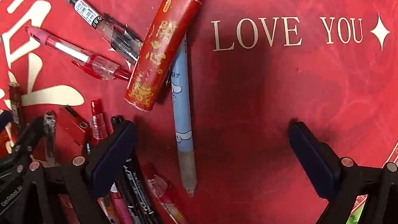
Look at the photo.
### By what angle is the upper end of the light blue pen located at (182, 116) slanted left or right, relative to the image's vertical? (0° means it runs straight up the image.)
4° left

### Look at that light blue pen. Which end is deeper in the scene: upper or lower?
lower

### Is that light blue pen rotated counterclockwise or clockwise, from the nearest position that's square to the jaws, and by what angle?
1° counterclockwise

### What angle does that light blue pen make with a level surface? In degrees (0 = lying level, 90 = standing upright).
2°

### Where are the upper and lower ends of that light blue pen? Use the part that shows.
(179, 35) and (190, 195)

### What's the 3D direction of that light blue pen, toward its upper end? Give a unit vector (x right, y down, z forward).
(-0.03, -0.93, -0.36)

